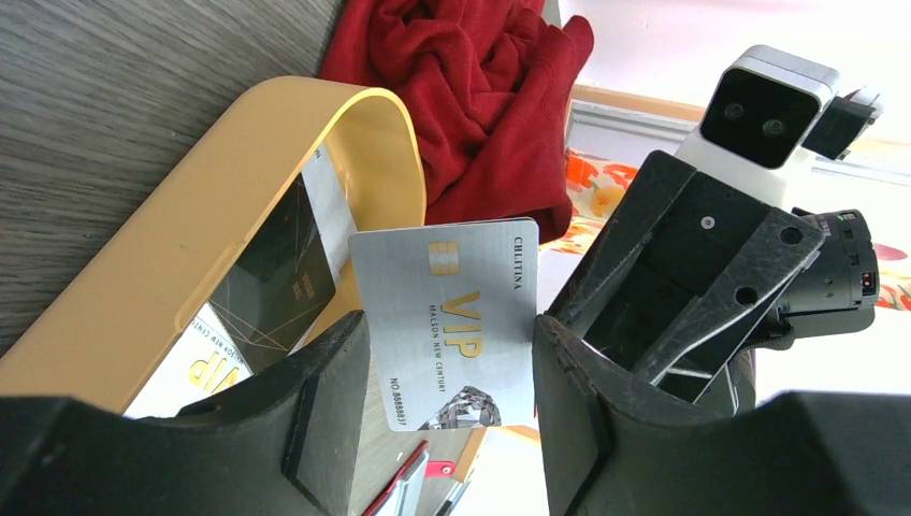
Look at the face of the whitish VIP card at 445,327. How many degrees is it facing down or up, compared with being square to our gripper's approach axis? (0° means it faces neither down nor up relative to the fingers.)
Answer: up by 19°
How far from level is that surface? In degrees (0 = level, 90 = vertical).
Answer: 68°
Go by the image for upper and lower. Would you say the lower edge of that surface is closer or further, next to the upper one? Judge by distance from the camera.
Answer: further
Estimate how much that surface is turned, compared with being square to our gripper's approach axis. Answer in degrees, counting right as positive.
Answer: -1
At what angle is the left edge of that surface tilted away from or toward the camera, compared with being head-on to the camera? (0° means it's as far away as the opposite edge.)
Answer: away by 2°
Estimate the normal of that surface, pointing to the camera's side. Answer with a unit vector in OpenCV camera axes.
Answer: x=-0.01, y=0.51, z=-0.86
